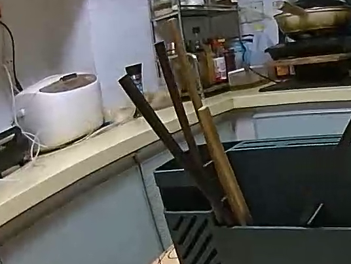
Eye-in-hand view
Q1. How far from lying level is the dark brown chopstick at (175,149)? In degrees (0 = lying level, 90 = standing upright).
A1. 64°

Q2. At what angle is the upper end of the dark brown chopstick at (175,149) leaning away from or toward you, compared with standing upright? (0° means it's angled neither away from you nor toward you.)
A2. 10° toward me

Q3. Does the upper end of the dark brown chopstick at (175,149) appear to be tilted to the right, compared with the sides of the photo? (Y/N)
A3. N

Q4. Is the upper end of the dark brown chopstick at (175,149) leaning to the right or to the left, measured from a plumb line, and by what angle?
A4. 25° to the left

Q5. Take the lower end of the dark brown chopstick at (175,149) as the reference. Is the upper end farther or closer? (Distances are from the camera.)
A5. Closer

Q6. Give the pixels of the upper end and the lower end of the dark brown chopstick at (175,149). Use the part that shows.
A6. (122,77) and (233,220)

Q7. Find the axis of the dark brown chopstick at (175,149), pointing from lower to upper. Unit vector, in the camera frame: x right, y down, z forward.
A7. (-0.59, -0.75, -0.28)

